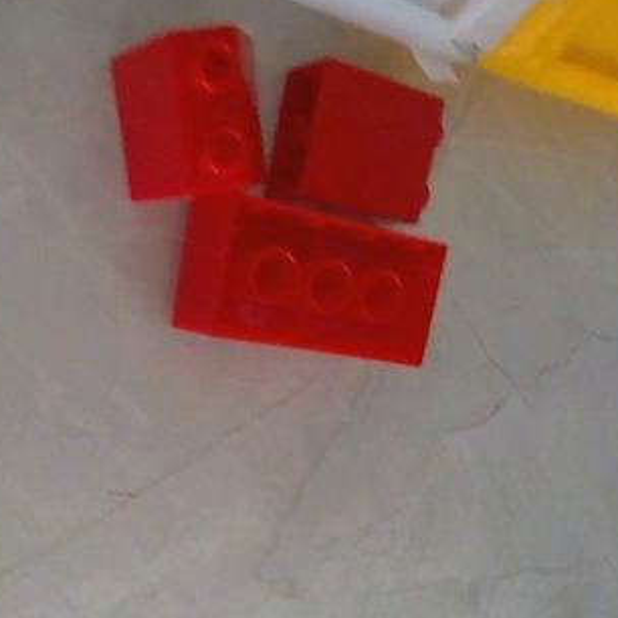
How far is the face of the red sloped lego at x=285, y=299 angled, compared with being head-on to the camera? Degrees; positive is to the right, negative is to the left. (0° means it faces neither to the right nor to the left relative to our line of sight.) 35
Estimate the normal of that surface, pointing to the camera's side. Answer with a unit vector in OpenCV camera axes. (0.59, 0.07, -0.80)
